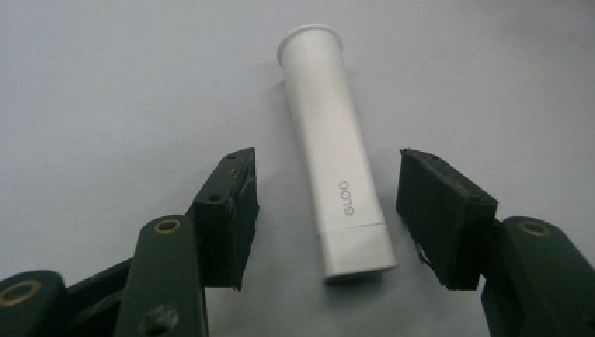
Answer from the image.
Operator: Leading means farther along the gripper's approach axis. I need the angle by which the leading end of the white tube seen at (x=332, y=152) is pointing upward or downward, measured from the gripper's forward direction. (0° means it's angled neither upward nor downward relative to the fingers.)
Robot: 46° up
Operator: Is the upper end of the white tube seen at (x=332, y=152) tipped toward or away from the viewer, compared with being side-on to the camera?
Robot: away
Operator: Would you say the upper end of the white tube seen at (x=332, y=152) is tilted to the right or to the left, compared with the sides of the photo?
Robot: left
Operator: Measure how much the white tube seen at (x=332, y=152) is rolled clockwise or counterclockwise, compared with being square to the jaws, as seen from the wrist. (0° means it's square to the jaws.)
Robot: 12° CCW
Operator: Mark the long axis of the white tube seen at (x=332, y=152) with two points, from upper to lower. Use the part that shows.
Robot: (x=303, y=26) and (x=361, y=275)
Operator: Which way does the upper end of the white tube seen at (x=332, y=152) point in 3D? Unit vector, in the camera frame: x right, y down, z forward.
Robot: [-0.15, -0.89, 0.44]
